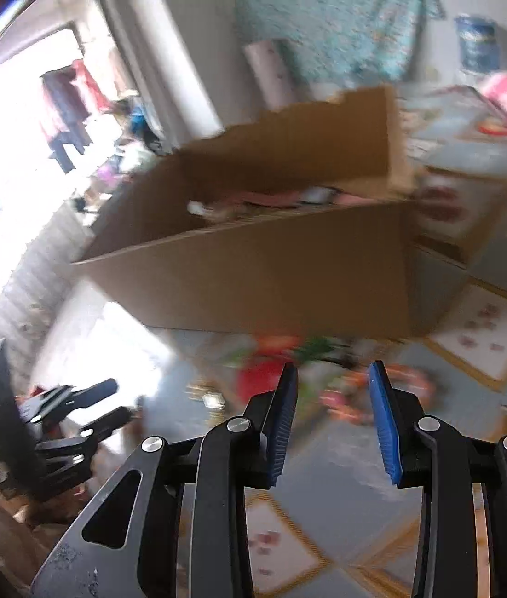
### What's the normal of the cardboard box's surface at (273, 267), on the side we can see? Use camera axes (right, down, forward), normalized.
x=-0.30, y=0.81, z=-0.50

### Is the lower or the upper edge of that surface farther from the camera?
The lower edge.

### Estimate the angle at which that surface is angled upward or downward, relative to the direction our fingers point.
Downward by 41°.

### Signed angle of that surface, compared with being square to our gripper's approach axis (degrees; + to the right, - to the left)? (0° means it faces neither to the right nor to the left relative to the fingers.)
-11

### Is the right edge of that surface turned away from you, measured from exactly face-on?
No.

